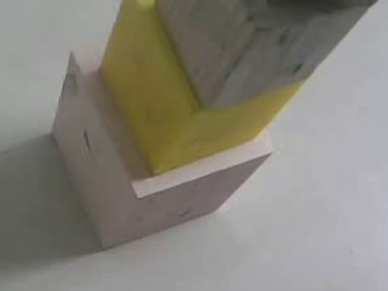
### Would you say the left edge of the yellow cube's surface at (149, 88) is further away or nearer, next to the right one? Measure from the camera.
further away

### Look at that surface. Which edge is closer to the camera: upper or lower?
upper

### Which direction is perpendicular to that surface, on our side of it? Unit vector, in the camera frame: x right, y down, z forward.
x=-0.80, y=0.32, z=-0.50

